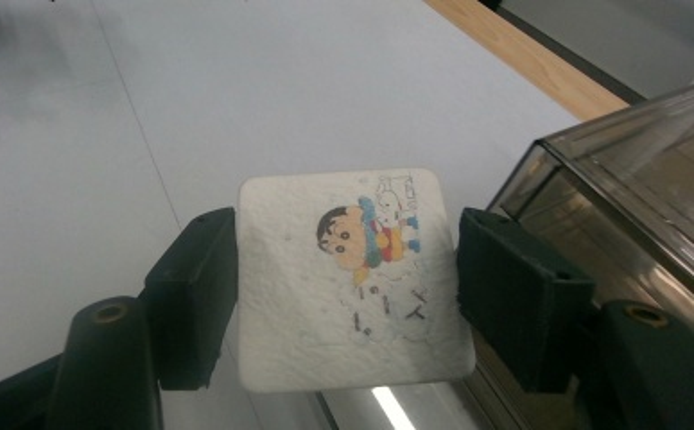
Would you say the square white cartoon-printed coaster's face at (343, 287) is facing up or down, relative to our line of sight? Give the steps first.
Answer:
Normal (right, down, forward): (0.04, -0.37, -0.93)
Result: Up.
